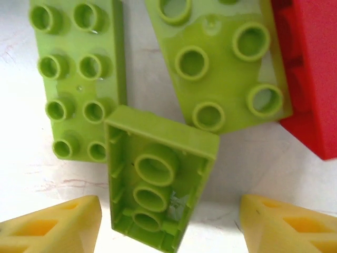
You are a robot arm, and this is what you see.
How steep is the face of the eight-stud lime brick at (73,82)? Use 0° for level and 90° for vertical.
0 deg.

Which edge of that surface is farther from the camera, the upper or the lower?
Lower.

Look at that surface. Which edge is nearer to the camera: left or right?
Right.

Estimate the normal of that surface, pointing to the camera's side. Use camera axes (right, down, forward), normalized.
[-0.17, 0.30, -0.94]

